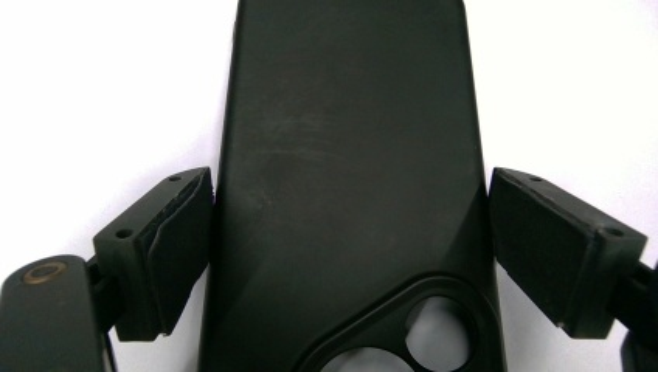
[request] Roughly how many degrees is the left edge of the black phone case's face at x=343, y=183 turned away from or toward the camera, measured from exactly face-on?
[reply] Toward the camera by 4°.
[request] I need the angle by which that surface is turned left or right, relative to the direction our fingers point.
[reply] Right by 1°.
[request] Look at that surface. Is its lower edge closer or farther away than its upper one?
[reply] Closer.
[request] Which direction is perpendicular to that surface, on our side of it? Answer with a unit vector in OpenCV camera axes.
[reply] [0.02, -0.26, -0.97]
